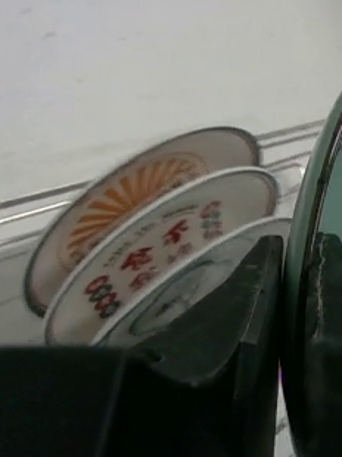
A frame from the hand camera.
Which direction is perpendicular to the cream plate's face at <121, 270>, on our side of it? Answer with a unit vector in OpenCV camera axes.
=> [0.67, 0.58, -0.46]
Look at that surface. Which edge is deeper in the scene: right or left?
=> The right edge
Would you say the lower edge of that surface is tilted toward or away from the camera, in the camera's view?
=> Away from the camera
